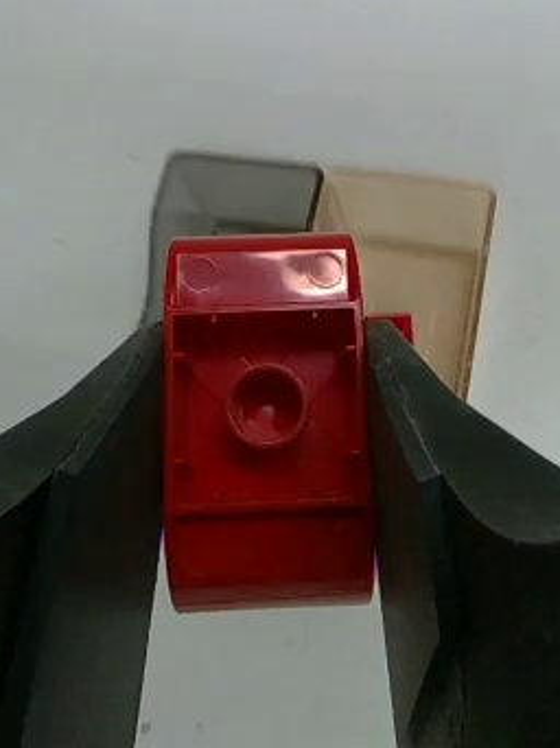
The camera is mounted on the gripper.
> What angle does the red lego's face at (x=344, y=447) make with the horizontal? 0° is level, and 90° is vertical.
12°.
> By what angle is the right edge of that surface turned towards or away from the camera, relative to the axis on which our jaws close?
Away by 1°.
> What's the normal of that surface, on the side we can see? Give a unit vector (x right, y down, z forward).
[-0.02, -0.15, -0.99]
